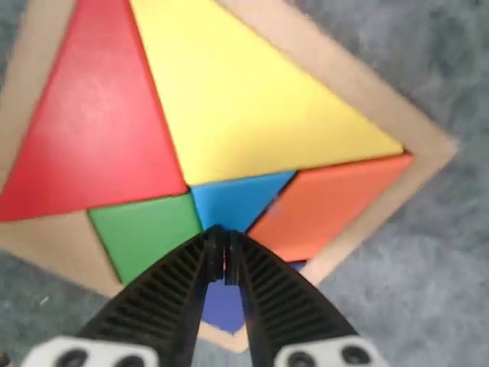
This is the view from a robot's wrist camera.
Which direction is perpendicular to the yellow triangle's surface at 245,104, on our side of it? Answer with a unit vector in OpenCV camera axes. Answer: (-0.04, 0.48, -0.88)
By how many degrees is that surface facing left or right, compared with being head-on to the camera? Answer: 2 deg left
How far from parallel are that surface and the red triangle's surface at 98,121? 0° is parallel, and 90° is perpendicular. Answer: 1 deg
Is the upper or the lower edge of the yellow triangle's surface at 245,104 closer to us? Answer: The upper edge
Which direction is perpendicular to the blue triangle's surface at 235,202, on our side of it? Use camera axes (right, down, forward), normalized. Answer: (-0.03, 0.49, -0.87)
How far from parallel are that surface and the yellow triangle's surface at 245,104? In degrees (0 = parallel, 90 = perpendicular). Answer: 1 deg
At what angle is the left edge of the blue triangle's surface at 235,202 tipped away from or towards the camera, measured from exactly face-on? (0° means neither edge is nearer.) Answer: 4 deg away from the camera
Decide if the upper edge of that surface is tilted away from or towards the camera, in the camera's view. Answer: Towards the camera
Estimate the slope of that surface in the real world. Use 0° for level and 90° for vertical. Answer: 1 deg
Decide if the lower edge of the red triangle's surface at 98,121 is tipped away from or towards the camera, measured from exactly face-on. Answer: Away from the camera
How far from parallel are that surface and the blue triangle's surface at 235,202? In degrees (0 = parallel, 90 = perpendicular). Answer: 1 deg
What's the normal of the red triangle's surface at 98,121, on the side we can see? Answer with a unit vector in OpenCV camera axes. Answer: (-0.04, 0.47, -0.88)
